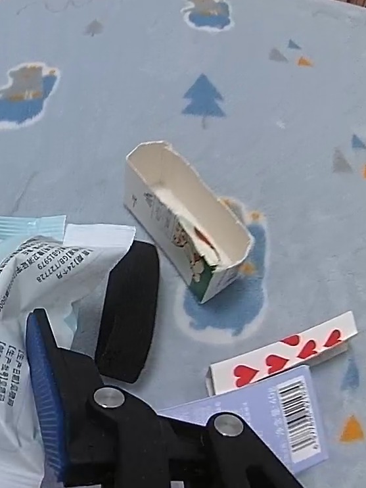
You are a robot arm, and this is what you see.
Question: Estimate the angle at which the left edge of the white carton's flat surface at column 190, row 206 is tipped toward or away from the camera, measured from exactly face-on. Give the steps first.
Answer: Normal (right, down, forward): (0.11, -0.50, -0.86)
Result: toward by 8 degrees

